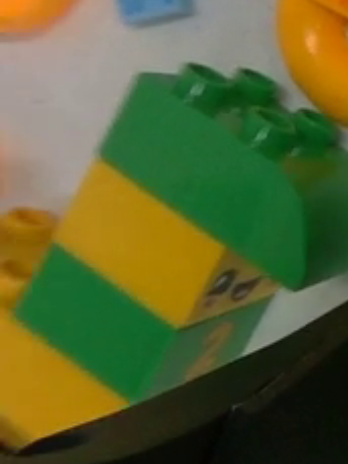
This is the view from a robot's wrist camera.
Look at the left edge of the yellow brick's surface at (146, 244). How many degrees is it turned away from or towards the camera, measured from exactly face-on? 40° away from the camera.
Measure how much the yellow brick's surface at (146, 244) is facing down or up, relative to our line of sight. 11° down.
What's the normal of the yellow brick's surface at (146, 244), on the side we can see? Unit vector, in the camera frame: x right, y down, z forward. [-0.62, 0.13, -0.78]
